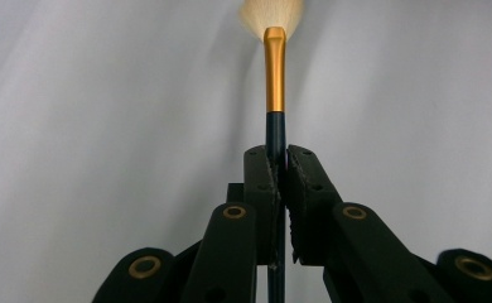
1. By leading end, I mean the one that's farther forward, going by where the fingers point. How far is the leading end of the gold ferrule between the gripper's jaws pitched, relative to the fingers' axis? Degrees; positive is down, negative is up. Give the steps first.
Ends: upper <275, 27>; lower <274, 111>
Axis, lower to upper (right, down, forward): [0.01, -1.00, -0.01]
Fingers: [0.03, -0.32, 0.95]
Result: -72
